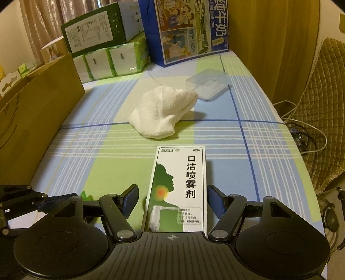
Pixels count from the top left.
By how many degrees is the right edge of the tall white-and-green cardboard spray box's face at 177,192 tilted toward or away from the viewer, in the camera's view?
3° toward
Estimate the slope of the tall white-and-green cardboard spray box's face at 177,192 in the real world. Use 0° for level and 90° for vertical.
3°
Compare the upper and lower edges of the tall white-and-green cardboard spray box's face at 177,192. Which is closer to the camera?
lower
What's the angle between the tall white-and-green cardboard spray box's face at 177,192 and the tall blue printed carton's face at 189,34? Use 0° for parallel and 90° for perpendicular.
89°
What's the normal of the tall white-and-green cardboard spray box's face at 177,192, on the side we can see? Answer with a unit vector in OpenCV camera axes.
[-0.07, -0.70, -0.71]
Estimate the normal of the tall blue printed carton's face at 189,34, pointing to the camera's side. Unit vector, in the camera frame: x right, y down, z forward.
[0.53, 0.56, -0.64]
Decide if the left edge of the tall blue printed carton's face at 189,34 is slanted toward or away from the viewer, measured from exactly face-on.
toward
